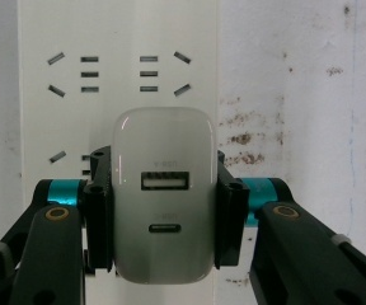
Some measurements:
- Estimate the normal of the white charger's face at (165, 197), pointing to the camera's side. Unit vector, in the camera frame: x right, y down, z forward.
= (0.18, 0.08, -0.98)
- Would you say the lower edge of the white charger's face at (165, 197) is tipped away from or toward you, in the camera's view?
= Away from me.
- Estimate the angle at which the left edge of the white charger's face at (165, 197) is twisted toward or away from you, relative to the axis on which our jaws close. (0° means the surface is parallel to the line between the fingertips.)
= Away from me by 2 deg.
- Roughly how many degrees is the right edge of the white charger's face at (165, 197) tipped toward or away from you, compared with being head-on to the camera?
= Away from me by 7 deg.
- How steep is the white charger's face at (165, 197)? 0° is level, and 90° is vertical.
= 2 deg.
